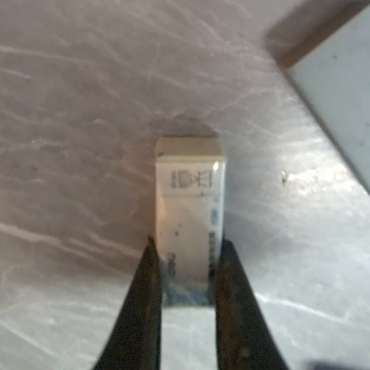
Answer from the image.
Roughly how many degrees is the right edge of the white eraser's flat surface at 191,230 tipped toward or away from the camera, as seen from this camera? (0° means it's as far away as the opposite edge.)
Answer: toward by 2°
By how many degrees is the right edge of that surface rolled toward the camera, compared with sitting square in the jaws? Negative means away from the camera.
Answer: 2
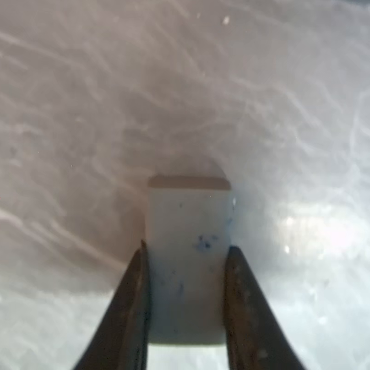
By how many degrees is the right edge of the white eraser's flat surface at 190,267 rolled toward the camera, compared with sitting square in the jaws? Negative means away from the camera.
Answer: 2
